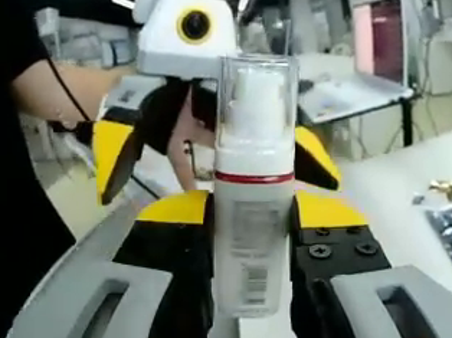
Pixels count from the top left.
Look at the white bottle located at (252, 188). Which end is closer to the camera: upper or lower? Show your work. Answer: Ends: lower (249, 317); upper (255, 55)
Axis, upper to lower (right, down, forward): x=-0.02, y=0.96, z=0.27
Result: the upper end
